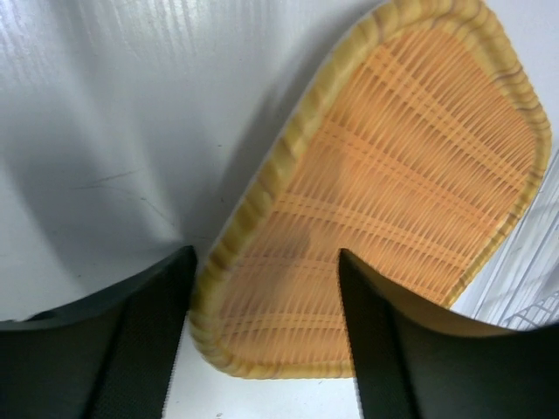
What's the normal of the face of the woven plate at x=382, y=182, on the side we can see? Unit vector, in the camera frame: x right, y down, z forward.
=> (0.43, 0.45, -0.78)
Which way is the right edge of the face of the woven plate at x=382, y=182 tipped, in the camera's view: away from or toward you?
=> Away from me
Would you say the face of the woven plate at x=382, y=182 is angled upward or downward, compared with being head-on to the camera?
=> Downward
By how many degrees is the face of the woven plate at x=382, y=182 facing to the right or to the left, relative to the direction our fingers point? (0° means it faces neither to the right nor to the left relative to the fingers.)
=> To the right by 27°
